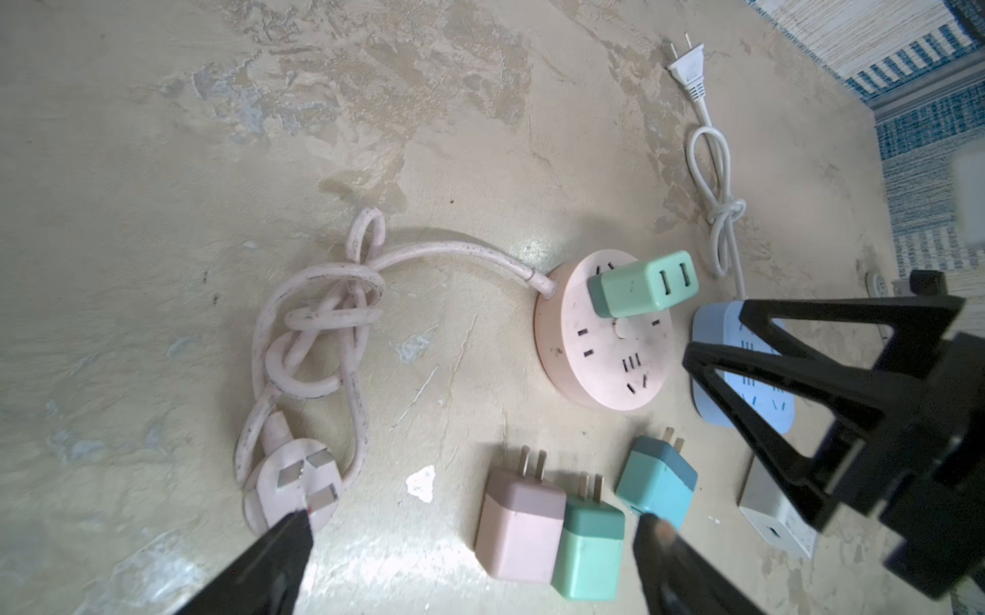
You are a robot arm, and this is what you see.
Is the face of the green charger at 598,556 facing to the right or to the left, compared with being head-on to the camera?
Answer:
to the right
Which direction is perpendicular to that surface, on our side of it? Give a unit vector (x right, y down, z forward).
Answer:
[0.46, -0.09, -0.88]
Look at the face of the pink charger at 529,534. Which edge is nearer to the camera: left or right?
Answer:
the left edge
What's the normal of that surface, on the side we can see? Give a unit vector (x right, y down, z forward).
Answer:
[0.44, -0.10, -0.89]
